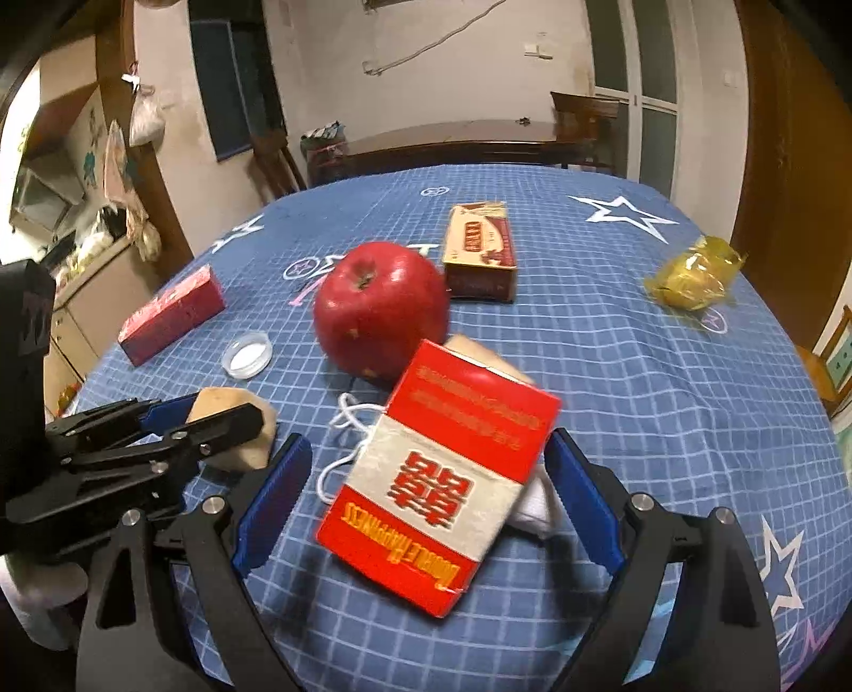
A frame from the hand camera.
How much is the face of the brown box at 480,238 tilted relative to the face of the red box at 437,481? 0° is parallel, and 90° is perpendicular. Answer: 23 deg.
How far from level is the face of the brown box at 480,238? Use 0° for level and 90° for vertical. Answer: 1 deg.
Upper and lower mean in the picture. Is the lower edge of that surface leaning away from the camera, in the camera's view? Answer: No.
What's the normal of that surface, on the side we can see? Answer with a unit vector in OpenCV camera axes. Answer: (-0.14, -0.71, -0.69)
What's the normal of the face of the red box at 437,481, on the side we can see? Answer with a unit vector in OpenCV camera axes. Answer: (-0.26, -0.39, -0.88)
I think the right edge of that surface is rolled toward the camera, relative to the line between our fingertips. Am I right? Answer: Yes.
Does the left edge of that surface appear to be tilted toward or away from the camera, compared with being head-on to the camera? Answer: Away from the camera.
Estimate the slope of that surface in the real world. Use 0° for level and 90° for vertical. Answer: 24 deg.
